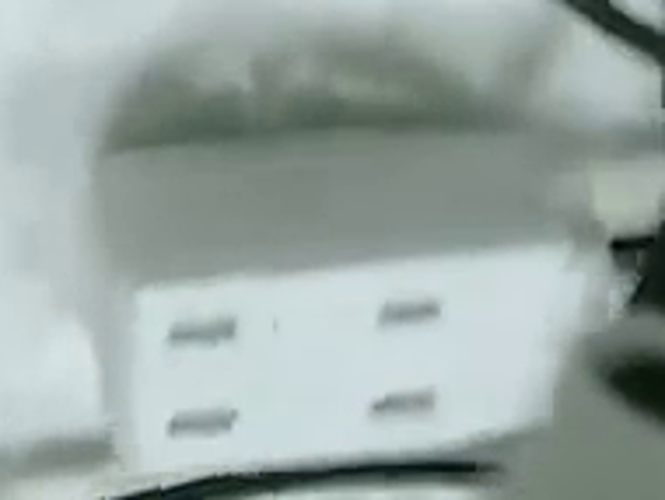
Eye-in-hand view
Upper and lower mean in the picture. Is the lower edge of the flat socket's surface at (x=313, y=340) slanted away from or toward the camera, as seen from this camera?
Away
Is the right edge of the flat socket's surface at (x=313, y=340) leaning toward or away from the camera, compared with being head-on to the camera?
Away
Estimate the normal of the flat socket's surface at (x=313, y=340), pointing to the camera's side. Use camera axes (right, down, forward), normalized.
[0.33, 0.64, -0.70]
